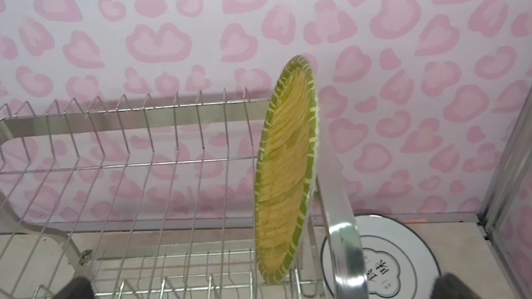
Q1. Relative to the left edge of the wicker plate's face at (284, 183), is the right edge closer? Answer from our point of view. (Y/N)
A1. Y

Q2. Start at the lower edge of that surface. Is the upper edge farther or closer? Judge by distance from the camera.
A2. farther

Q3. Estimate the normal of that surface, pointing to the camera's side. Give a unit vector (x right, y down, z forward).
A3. (-0.95, -0.22, -0.24)

